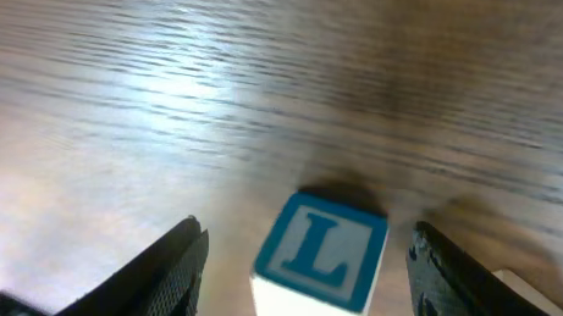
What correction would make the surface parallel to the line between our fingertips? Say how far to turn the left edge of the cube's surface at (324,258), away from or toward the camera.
0 degrees
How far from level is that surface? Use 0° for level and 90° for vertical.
89 degrees
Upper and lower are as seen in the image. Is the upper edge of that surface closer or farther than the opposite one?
farther
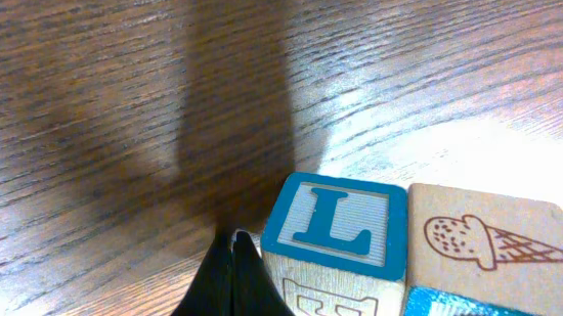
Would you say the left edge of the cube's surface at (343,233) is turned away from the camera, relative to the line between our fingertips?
yes
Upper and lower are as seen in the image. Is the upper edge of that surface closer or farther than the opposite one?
farther
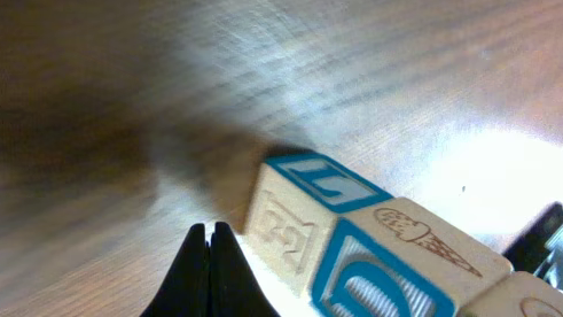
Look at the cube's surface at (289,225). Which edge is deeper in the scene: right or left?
left
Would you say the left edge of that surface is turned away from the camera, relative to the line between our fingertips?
yes
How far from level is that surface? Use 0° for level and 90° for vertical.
85 degrees
